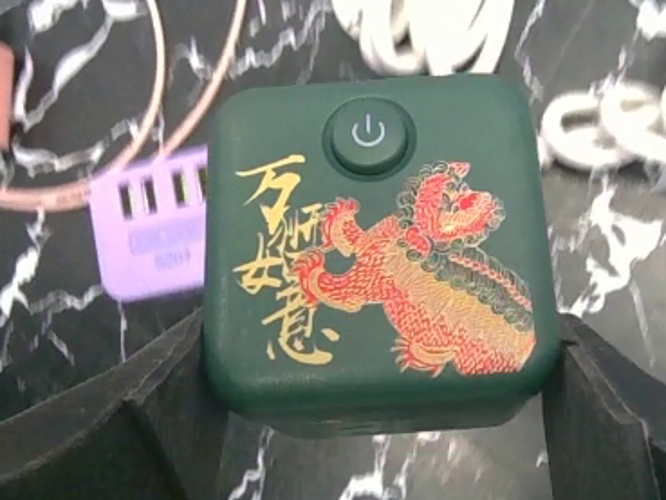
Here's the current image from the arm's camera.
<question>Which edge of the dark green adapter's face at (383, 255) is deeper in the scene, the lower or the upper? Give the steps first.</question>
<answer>Normal (right, down, forward): (-0.13, -0.30, -0.95)
Result: The upper edge</answer>
